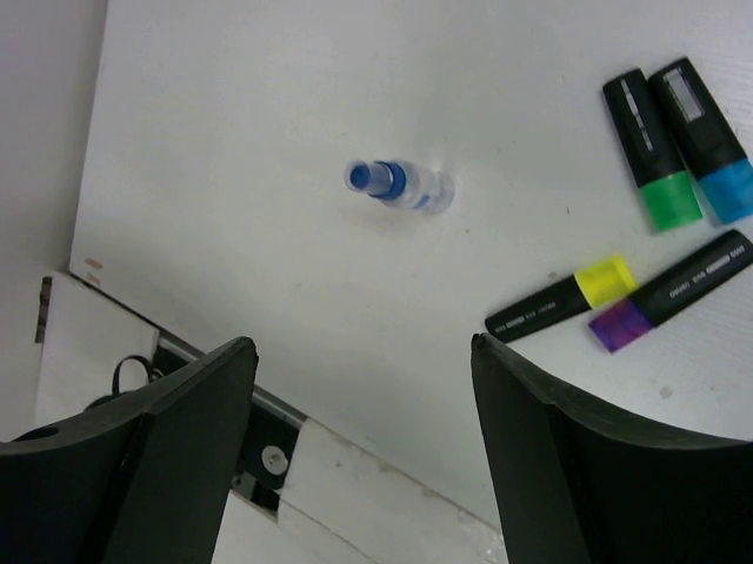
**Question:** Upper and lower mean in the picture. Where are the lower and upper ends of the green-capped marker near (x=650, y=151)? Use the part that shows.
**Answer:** (x=681, y=225) and (x=618, y=76)

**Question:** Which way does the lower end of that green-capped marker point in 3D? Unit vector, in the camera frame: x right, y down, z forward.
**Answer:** (0.33, 0.94, -0.10)

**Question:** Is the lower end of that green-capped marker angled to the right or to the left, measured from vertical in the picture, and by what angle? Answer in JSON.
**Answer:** {"direction": "right", "degrees": 23}

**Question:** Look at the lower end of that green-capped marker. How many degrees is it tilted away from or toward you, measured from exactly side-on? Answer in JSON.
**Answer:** {"direction": "toward", "degrees": 9}

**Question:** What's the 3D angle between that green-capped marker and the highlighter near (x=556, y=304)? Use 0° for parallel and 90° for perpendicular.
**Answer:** 83 degrees

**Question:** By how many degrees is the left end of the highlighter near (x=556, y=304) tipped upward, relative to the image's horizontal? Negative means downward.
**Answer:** -24

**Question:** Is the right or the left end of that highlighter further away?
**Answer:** the left end

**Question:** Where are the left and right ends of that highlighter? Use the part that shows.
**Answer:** (x=490, y=334) and (x=629, y=271)

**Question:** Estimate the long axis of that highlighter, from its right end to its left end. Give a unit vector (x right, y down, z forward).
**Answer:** (-0.78, 0.45, 0.44)

